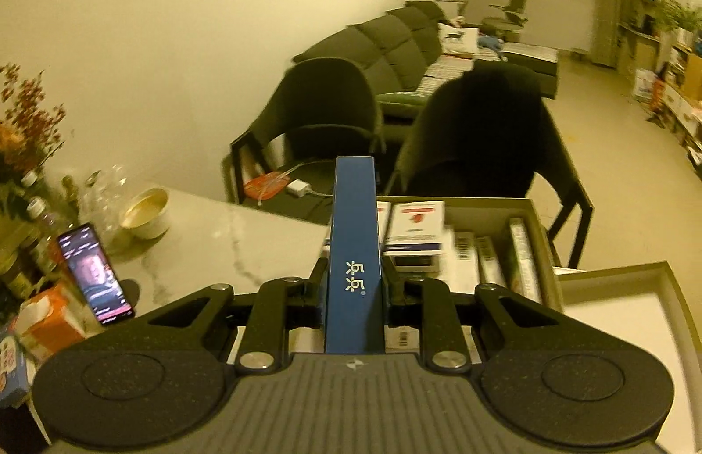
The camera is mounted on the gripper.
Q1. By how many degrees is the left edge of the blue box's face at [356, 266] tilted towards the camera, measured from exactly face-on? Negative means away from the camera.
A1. -1

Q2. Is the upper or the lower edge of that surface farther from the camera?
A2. Upper

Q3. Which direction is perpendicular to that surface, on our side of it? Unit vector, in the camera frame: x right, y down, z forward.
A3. (-0.03, -0.64, -0.77)

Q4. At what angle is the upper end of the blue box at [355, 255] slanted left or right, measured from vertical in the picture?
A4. 0°

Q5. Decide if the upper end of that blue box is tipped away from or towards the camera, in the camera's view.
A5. Away

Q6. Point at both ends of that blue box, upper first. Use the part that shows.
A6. [355, 156] and [355, 354]

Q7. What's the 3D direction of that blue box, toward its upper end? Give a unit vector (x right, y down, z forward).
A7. (0.01, -0.77, 0.64)

